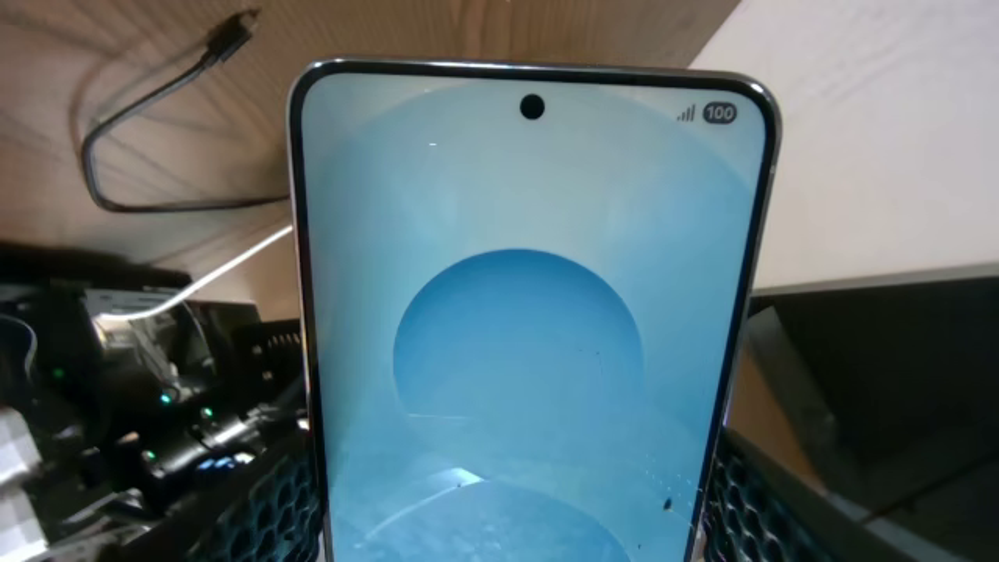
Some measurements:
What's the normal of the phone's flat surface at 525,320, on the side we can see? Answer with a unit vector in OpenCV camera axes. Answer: x=-0.01, y=0.25, z=-0.97
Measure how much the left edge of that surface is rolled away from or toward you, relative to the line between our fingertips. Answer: 0°
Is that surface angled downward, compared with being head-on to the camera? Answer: yes
